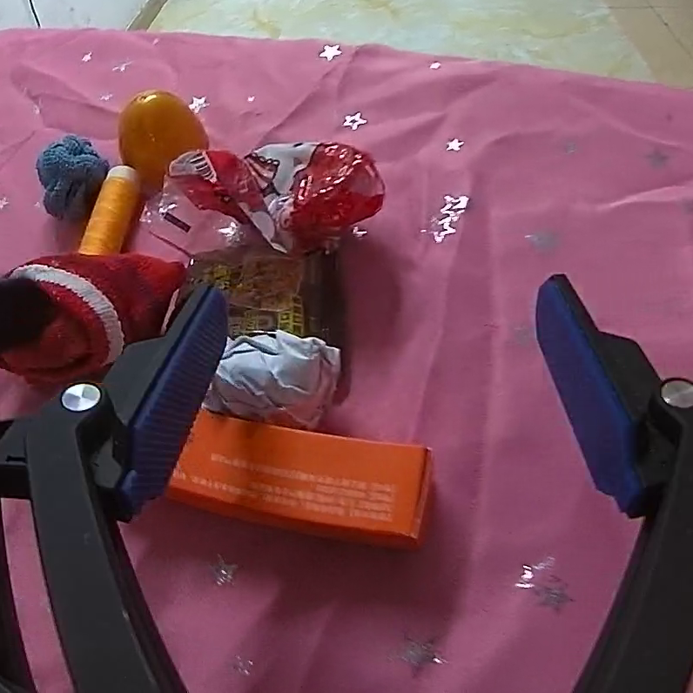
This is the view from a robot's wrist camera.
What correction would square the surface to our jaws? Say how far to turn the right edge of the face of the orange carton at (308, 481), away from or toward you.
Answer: turn it 7° away from me
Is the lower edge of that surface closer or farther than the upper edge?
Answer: closer
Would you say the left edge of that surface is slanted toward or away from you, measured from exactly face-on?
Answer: away
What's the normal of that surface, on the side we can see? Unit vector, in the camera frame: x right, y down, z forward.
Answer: (-0.16, -0.40, -0.90)
